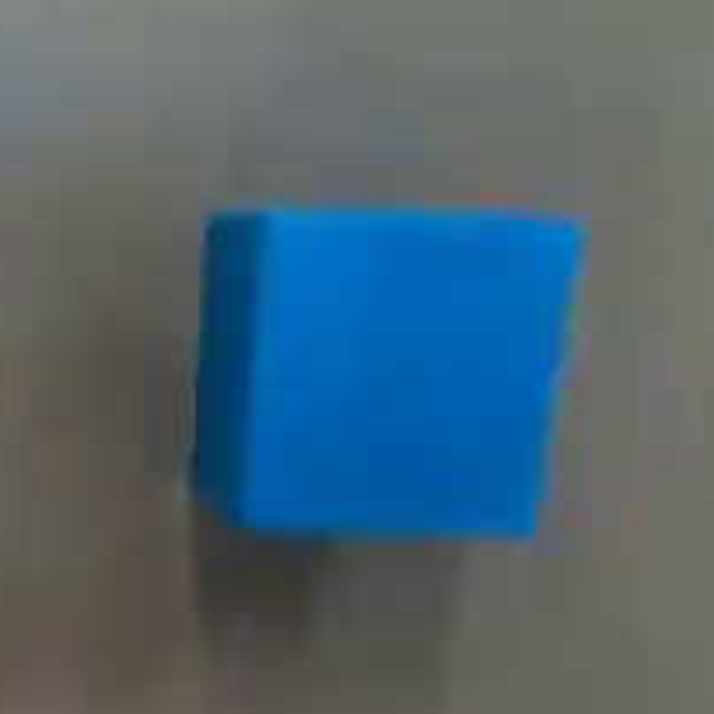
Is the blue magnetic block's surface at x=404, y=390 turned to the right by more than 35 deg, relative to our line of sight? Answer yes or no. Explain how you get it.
Normal (right, down, forward): x=0.24, y=0.06, z=-0.97
Result: no

